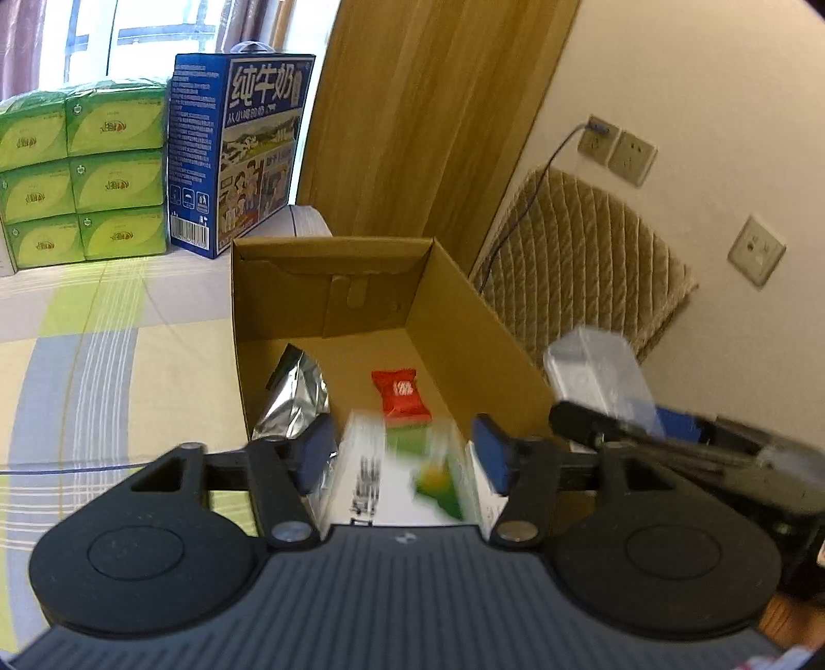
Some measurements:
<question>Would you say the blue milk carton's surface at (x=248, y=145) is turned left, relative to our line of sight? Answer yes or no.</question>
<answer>No.</answer>
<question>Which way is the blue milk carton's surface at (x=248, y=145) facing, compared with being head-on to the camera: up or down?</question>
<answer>Down.</answer>
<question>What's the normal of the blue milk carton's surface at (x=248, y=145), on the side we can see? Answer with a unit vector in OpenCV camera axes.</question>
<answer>(0.93, 0.36, 0.01)</answer>
